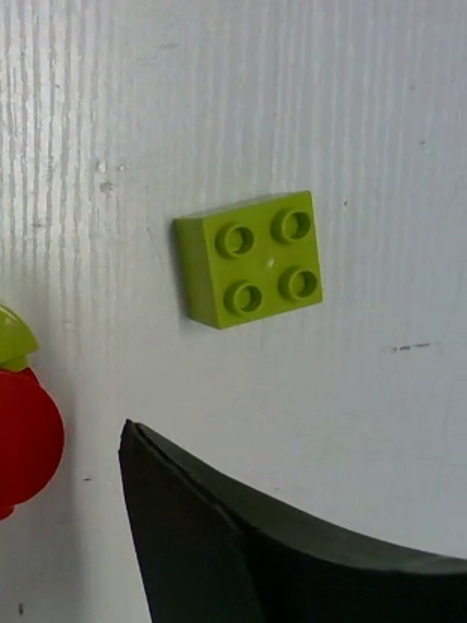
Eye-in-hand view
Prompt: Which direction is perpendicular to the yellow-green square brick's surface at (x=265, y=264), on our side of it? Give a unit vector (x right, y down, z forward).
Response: [0.44, 0.13, -0.89]

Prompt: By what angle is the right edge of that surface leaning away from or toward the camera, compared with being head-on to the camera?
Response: away from the camera by 29°

